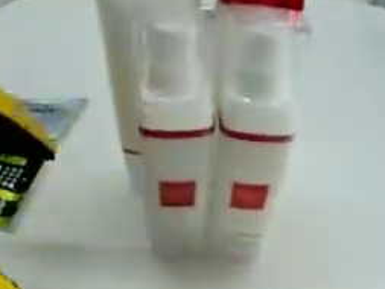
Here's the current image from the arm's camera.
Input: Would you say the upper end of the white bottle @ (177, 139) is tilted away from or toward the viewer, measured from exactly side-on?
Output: Toward.
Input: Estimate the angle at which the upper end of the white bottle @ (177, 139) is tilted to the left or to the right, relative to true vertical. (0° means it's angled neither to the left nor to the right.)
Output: 0 deg.
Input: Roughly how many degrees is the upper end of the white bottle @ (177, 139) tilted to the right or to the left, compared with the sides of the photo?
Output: 0 deg.
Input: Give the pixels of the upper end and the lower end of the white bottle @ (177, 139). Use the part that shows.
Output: (175, 23) and (176, 256)
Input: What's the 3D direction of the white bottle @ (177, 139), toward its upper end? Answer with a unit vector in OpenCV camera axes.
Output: x=0.02, y=-0.86, z=-0.51
